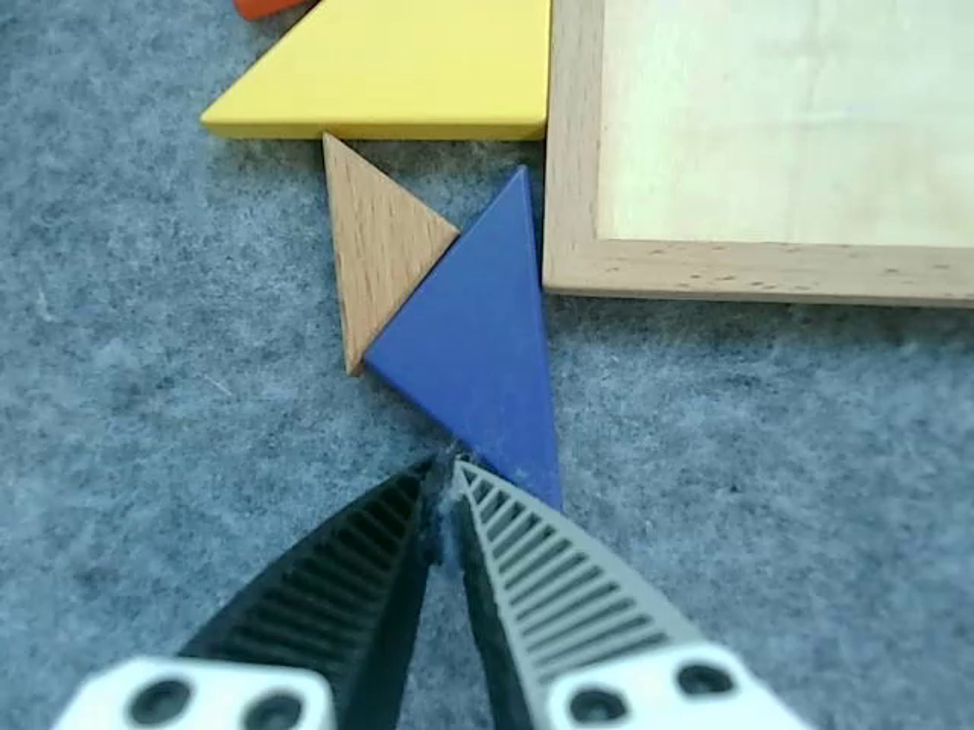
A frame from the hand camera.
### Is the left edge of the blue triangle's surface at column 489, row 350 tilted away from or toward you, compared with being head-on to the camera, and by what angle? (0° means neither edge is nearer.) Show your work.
Normal (right, down, forward): x=-0.06, y=-0.09, z=-0.99
Result: 3° away.

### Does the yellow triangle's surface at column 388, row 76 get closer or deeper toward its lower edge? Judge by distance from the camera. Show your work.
Normal (right, down, forward): x=-0.09, y=-0.08, z=-0.99
Result: Closer.

